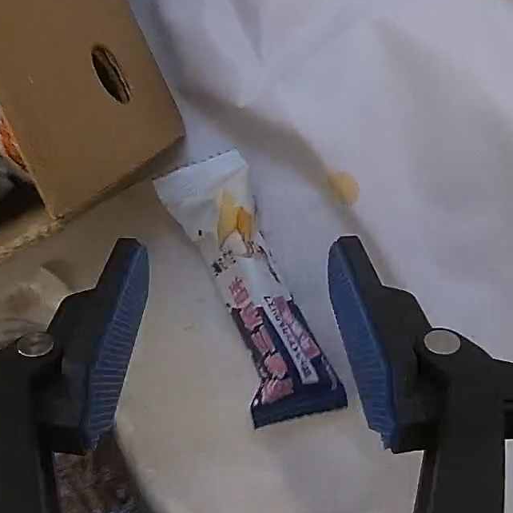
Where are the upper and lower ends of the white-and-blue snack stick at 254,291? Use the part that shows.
195,161 and 317,419

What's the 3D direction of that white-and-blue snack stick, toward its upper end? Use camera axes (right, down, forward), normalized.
(-0.42, -0.90, 0.08)

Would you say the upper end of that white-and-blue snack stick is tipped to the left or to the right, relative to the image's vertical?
Left.

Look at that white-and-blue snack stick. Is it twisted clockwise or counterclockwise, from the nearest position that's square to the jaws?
CCW.

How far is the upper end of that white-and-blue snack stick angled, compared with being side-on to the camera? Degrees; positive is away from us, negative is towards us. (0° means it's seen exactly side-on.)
1

